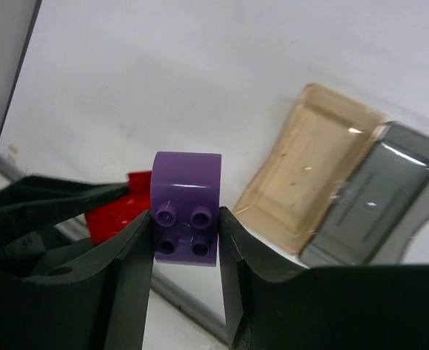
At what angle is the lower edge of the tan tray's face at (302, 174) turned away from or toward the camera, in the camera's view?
Away from the camera by 1 degree
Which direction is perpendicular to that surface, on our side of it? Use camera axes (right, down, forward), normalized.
(-0.33, 0.02, -0.94)
